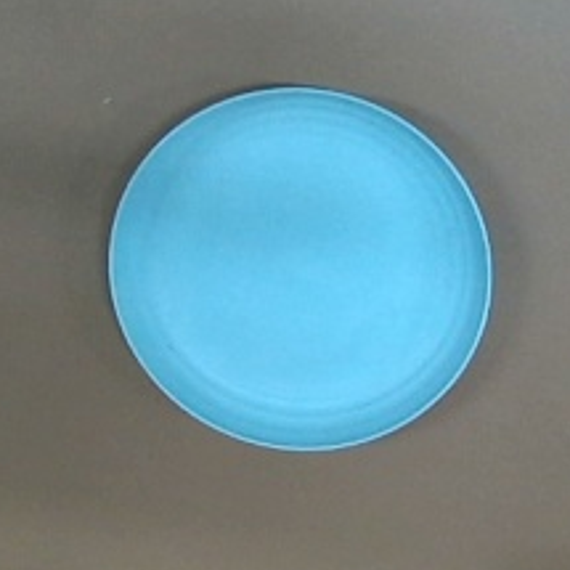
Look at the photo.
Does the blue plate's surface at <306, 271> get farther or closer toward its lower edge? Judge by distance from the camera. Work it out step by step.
Normal (right, down, forward): (-0.11, 0.34, -0.94)
Result: Farther.
